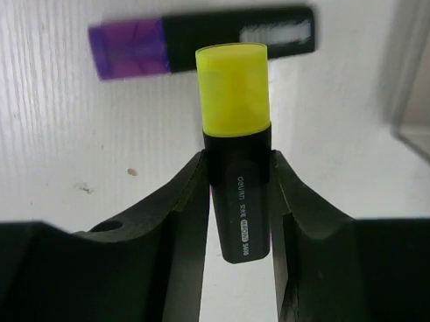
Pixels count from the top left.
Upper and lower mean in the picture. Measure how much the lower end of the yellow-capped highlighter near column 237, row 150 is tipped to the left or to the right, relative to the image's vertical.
to the right by 4 degrees
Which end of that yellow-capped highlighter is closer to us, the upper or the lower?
the upper end
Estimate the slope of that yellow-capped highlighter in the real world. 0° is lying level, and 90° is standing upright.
2 degrees
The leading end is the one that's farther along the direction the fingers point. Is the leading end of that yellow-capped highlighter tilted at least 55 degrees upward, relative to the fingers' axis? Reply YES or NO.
YES
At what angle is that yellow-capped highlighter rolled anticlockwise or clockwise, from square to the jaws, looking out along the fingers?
anticlockwise by 1 degree
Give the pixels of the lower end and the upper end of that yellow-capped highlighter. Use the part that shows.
column 244, row 262 and column 231, row 43
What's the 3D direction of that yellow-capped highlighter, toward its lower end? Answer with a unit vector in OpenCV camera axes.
x=0.09, y=0.85, z=0.51
